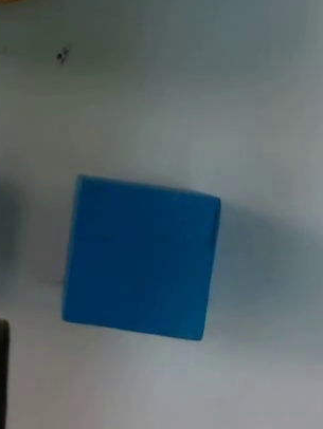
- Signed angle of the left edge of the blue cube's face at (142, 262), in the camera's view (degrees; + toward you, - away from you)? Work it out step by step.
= Normal (right, down, forward): (0.14, 0.06, -0.99)
Result: 6
